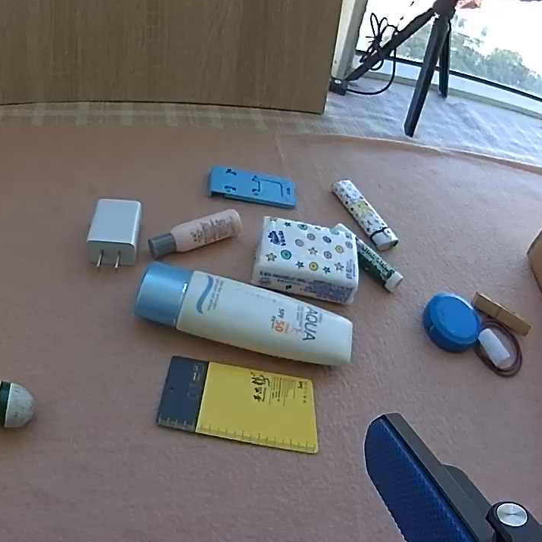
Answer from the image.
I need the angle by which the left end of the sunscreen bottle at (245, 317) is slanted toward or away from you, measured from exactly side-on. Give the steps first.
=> Ends: left (137, 287); right (353, 346)
Axis, right to left (right, down, forward): x=-0.96, y=-0.27, z=-0.11
Result: 5 degrees toward
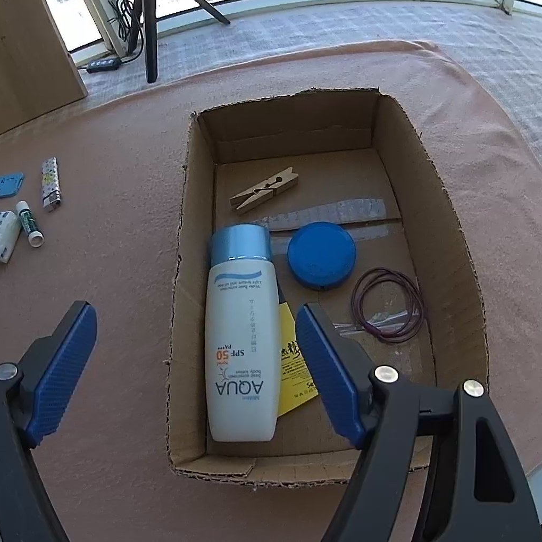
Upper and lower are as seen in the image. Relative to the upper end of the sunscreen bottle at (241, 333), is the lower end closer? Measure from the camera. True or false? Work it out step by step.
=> Ends: lower (240, 442); upper (238, 224)
Axis, upper to lower (right, down, forward): x=0.08, y=0.91, z=-0.41
Result: True
